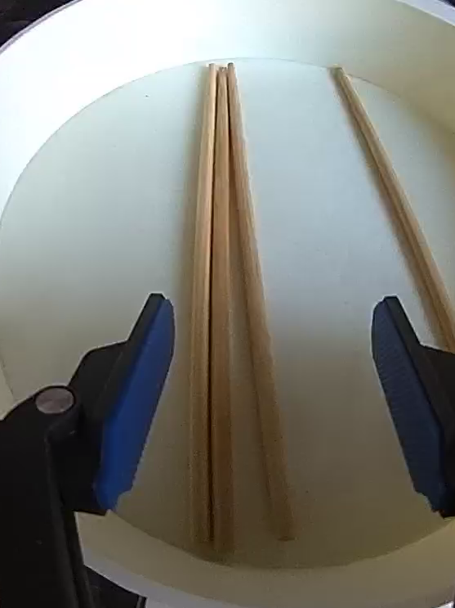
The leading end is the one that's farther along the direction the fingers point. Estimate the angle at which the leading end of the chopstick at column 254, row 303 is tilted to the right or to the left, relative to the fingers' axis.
Left by 8°.
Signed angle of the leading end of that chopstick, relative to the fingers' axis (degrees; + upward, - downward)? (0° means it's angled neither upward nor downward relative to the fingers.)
36
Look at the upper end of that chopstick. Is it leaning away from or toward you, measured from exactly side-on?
Away.
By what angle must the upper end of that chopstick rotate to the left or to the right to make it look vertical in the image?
Turn it right by 7°.
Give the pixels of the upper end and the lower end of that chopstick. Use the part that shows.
column 229, row 63 and column 285, row 540
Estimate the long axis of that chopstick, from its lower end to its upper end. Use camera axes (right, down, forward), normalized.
(-0.07, -0.90, 0.42)
